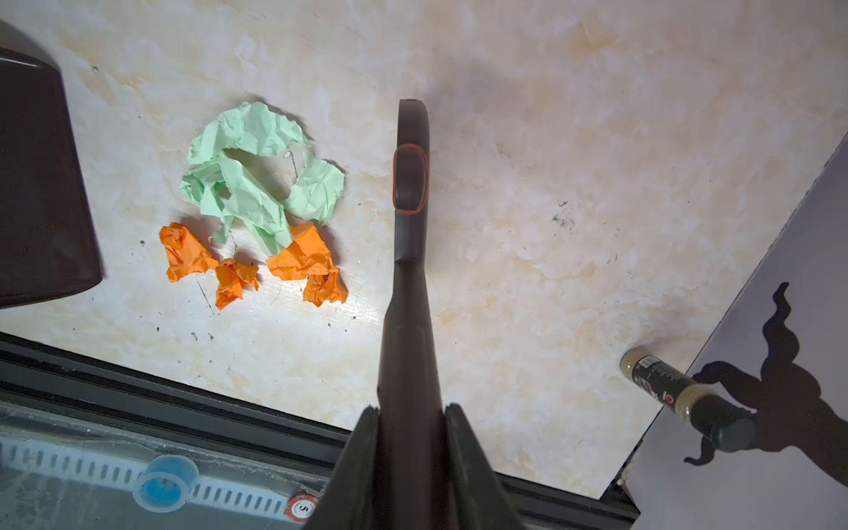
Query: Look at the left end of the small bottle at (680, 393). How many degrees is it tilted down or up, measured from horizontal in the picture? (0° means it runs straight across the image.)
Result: Up by 36 degrees.
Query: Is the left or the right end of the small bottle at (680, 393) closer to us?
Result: The right end.
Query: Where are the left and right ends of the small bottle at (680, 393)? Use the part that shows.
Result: (625, 353) and (751, 444)
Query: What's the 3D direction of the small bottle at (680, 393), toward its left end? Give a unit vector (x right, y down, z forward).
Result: x=-0.20, y=-0.31, z=0.93
